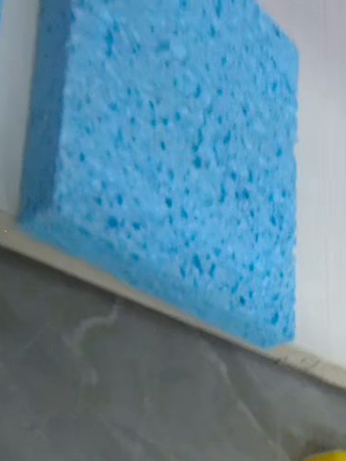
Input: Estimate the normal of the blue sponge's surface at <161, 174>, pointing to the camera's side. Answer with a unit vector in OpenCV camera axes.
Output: [0.61, -0.32, -0.73]
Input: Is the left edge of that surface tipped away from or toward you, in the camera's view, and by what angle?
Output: toward by 40°
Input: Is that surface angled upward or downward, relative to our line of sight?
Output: up
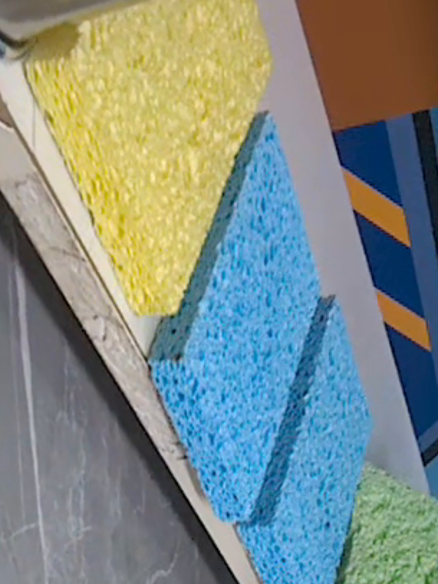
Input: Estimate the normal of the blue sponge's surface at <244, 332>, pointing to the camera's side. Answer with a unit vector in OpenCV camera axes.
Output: [0.90, -0.09, -0.42]
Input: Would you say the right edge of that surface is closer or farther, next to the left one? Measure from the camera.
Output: farther
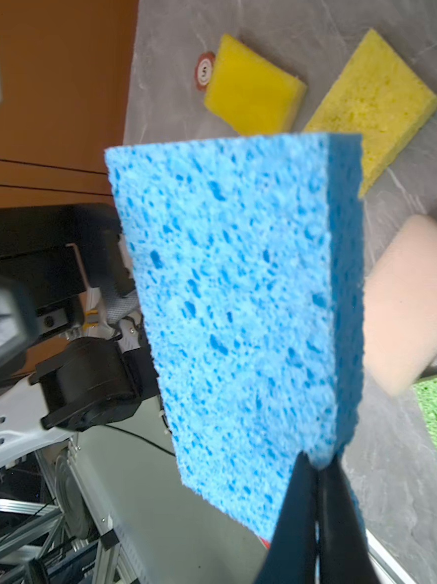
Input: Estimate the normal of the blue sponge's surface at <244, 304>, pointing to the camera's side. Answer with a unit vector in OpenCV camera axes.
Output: [-0.69, 0.34, -0.64]
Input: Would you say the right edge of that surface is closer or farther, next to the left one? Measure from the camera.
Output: closer
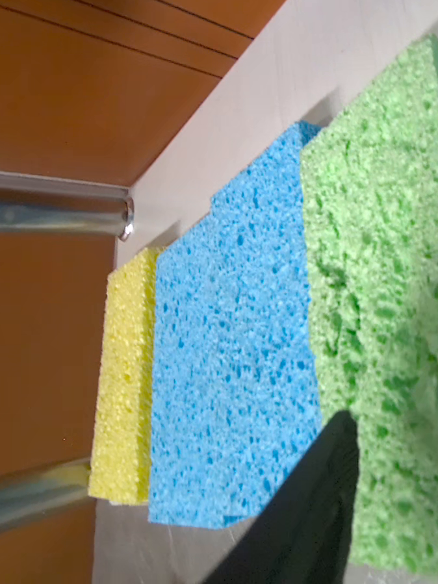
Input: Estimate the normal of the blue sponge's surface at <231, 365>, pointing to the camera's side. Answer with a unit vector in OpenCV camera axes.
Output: [-0.93, 0.00, -0.37]
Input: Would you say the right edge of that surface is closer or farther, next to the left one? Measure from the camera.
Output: closer
